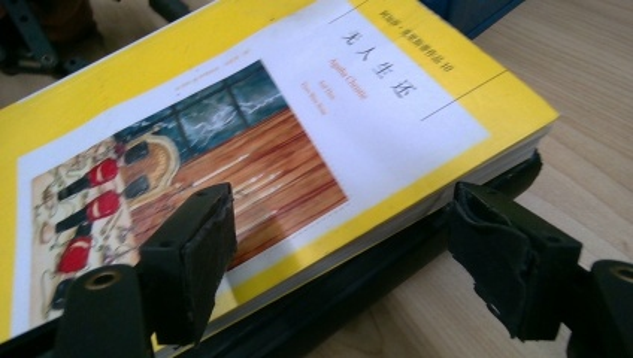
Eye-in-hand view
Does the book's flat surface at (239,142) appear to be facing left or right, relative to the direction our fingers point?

left

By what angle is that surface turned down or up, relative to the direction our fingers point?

43° up

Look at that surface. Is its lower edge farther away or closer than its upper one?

closer

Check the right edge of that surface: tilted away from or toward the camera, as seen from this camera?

toward

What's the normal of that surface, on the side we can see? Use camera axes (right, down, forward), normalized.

x=-0.19, y=-0.42, z=-0.89

